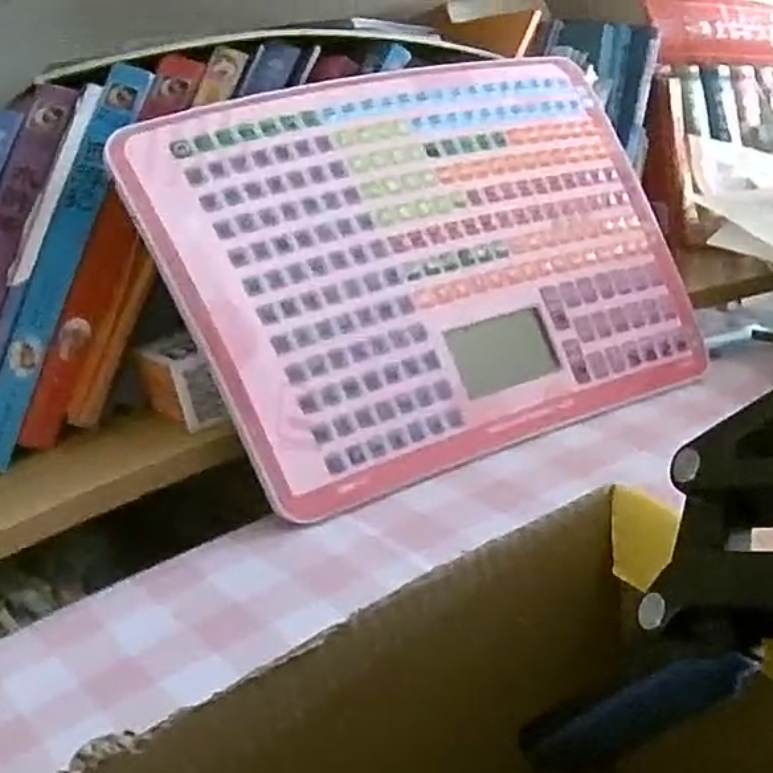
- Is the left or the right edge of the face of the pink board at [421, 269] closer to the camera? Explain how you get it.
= Normal (right, down, forward): [0.47, -0.19, -0.86]
Result: left
